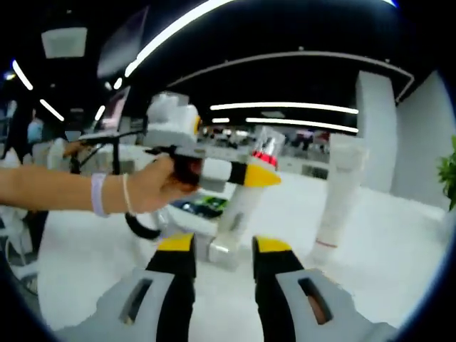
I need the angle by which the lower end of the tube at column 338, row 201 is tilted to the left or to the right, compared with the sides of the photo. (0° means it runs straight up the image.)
12° to the left
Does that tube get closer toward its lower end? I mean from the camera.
No
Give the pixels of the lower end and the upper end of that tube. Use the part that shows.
column 318, row 265 and column 344, row 134
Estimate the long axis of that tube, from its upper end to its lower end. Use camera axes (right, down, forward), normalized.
x=-0.07, y=0.99, z=0.09
